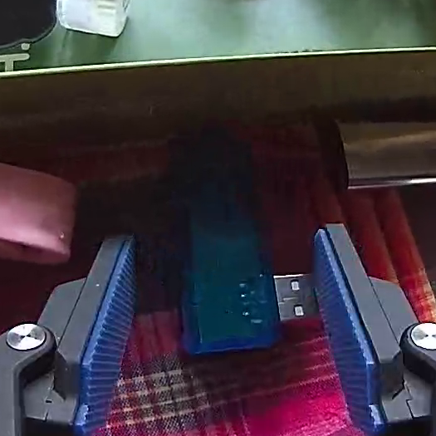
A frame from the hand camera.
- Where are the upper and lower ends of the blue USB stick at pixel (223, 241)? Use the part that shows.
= (209, 130) and (238, 352)
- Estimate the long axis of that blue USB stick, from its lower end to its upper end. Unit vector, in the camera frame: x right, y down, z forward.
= (-0.11, -0.90, 0.42)
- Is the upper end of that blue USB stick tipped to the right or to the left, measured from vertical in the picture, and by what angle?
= 7° left
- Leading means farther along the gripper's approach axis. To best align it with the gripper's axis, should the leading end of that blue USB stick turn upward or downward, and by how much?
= turn it 37° down
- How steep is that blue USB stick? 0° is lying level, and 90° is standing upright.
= 5°
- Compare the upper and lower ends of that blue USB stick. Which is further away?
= upper
